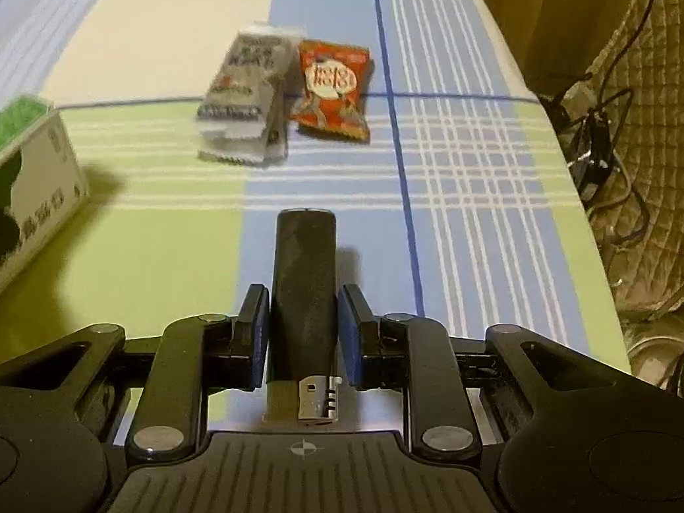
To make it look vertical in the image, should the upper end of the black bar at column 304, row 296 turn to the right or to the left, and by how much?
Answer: Turn it 1 degree left
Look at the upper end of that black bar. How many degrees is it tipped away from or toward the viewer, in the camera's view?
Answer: 24 degrees away
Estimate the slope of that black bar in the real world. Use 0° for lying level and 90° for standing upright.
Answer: 1 degree
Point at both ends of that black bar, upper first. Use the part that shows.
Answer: column 305, row 209 and column 302, row 382
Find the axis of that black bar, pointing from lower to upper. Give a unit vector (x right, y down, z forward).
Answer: [-0.02, -0.88, 0.47]
